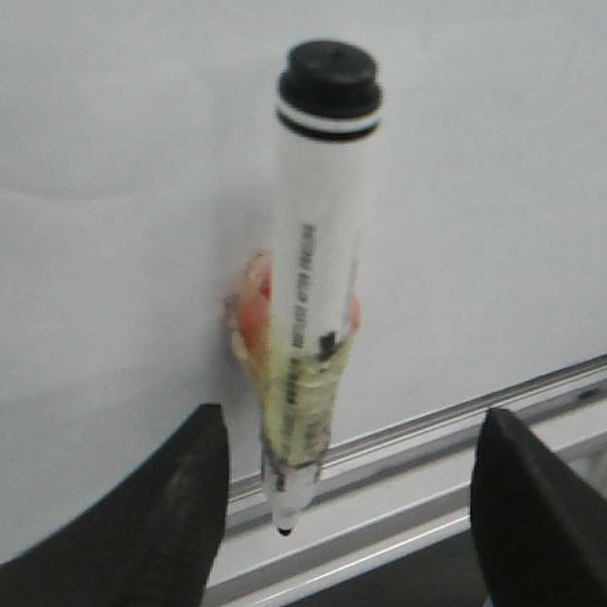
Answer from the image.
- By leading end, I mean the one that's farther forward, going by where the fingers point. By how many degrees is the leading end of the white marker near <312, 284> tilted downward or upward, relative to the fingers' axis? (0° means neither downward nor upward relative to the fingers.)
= 70° down
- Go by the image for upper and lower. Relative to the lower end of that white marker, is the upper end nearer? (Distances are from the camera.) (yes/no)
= yes
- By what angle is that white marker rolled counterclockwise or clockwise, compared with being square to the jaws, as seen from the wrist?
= 4° CW
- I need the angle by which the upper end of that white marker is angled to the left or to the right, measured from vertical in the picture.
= 5° right
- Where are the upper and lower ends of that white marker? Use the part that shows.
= <333, 41> and <289, 534>
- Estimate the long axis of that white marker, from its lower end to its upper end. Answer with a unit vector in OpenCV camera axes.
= [0.06, -0.72, -0.69]
